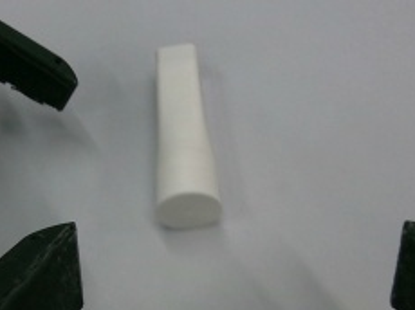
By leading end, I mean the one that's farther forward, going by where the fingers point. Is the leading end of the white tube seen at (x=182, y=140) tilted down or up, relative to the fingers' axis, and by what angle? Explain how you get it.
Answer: Ends: upper (x=173, y=45); lower (x=191, y=228)
Axis, lower to upper (right, down, forward): x=-0.11, y=-0.75, z=0.65
Fingers: x=-0.02, y=-0.14, z=0.99
Result: up by 41 deg
